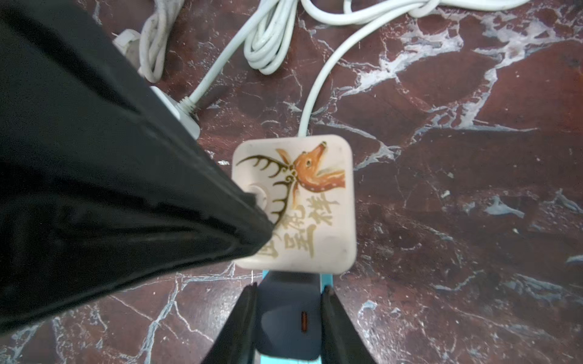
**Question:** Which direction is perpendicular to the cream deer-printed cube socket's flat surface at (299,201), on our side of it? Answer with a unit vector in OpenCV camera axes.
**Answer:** [-0.13, -0.15, -0.98]

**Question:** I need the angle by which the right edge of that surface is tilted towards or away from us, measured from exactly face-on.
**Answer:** towards us by 5°

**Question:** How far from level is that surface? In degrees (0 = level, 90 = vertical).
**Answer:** 1°

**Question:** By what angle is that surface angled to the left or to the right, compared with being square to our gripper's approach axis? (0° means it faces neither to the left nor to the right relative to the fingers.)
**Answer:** to the left by 11°

